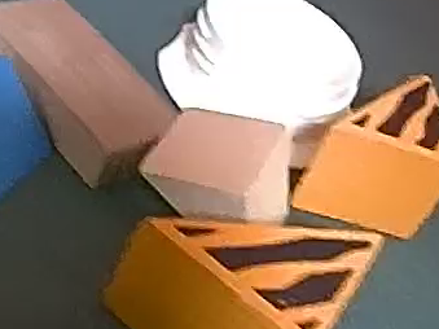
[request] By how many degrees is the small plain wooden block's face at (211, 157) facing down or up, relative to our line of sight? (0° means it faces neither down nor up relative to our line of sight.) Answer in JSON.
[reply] {"direction": "up", "degrees": 52}
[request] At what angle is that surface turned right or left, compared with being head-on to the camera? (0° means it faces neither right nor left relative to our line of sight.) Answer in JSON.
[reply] {"direction": "right", "degrees": 2}
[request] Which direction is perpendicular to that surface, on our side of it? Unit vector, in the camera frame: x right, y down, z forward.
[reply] [0.03, -0.78, -0.62]
